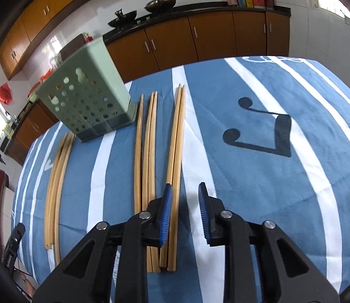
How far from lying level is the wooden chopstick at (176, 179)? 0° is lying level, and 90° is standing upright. 1°
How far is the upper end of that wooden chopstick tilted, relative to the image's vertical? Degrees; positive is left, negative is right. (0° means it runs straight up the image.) -4
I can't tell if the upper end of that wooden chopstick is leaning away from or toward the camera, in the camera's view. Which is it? away
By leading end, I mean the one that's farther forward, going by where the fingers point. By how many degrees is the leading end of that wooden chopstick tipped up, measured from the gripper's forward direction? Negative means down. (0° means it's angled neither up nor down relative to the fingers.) 42
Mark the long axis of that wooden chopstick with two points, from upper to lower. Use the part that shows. (184, 85) and (171, 271)
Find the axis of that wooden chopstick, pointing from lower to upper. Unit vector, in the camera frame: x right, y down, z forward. x=0.08, y=-0.84, z=0.54
